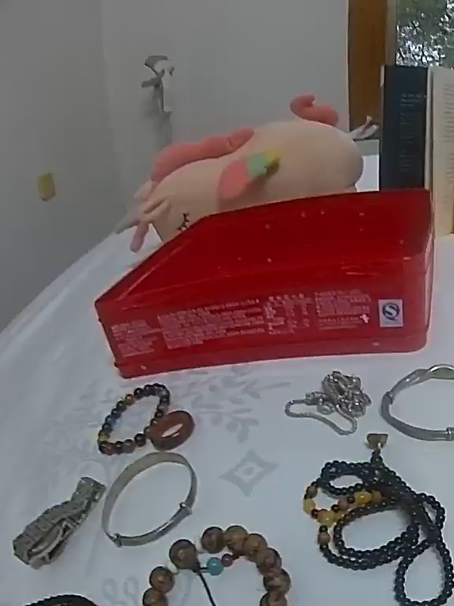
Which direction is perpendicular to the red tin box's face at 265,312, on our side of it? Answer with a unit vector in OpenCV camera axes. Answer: x=-0.34, y=0.41, z=-0.85
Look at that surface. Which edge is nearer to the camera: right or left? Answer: Right.
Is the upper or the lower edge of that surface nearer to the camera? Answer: Upper.
